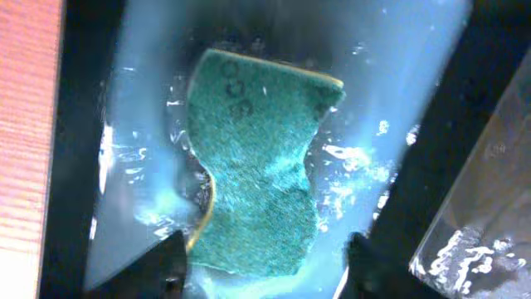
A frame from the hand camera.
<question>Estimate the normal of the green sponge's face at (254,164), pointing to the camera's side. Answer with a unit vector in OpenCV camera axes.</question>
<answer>(0.12, 0.33, -0.94)</answer>
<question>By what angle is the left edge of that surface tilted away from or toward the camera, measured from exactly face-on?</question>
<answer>5 degrees toward</answer>
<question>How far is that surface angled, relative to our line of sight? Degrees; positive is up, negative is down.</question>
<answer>-23</answer>
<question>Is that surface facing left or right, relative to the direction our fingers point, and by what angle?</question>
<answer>8 degrees right</answer>
